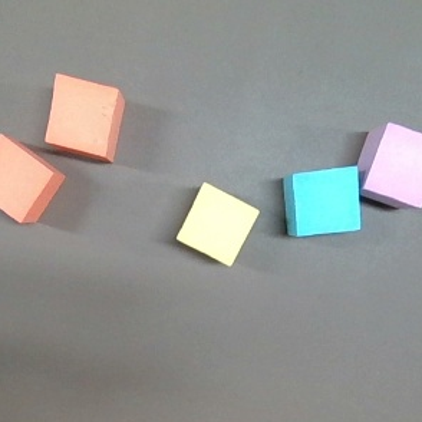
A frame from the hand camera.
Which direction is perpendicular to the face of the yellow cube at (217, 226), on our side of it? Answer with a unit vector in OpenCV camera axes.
(0.01, -0.05, -1.00)
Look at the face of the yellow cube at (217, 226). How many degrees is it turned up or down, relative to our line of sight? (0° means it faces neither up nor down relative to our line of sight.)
up by 1°
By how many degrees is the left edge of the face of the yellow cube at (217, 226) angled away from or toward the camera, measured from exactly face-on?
toward the camera by 1°
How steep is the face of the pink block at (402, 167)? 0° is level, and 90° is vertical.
3°
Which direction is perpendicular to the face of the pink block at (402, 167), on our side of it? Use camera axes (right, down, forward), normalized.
(-0.02, -0.03, -1.00)
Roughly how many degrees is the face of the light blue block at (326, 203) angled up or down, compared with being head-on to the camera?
up by 2°
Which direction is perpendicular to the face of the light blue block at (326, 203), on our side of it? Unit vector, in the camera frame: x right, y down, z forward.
(-0.01, -0.03, -1.00)
